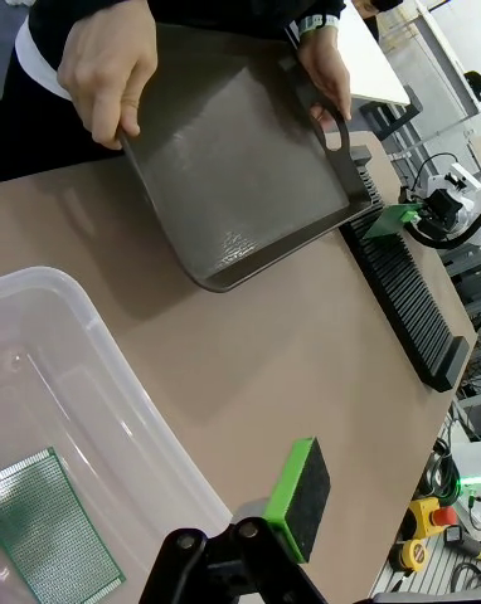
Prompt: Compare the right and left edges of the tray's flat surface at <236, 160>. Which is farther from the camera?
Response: The right edge.

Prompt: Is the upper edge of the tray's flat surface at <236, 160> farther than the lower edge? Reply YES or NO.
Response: YES

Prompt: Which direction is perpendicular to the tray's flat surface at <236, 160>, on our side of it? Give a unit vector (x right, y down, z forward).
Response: [0.63, -0.26, -0.74]

